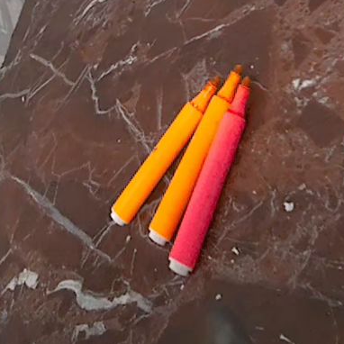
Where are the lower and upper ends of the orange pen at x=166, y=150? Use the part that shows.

x=114, y=222 and x=217, y=79

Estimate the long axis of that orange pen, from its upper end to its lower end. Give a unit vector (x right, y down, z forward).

(-0.61, 0.76, 0.24)

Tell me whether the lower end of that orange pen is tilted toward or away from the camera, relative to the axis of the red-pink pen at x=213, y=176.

away

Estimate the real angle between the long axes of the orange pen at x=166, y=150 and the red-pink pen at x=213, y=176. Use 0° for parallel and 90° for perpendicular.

24 deg

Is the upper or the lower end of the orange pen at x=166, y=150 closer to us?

upper

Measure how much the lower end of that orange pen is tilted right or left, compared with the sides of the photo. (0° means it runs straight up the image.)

36 deg left

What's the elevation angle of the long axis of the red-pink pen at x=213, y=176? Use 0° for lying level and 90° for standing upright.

1 deg

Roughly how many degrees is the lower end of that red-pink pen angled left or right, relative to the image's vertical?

21 deg left

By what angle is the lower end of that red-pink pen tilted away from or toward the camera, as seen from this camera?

6 deg toward

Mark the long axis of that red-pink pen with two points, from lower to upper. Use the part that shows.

x=176, y=273 and x=247, y=84

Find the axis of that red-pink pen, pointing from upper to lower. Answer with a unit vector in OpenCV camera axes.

(-0.41, 0.91, -0.08)

